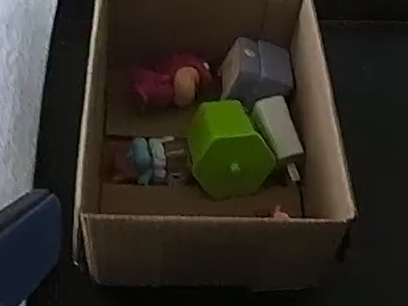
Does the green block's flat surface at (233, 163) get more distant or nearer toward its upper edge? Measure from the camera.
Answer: nearer
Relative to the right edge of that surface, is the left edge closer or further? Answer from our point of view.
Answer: closer
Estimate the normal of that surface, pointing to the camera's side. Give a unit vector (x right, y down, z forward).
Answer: [0.14, 0.51, -0.85]
